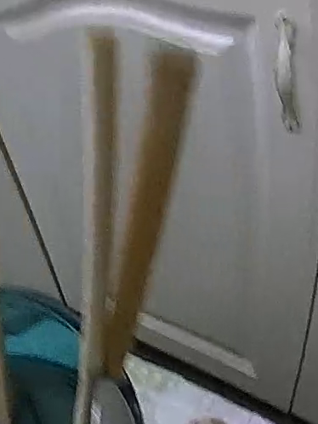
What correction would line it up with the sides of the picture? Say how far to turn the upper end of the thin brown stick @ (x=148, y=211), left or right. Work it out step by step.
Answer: Ends: upper (x=179, y=49); lower (x=108, y=374)
Result: Turn it left by 12 degrees
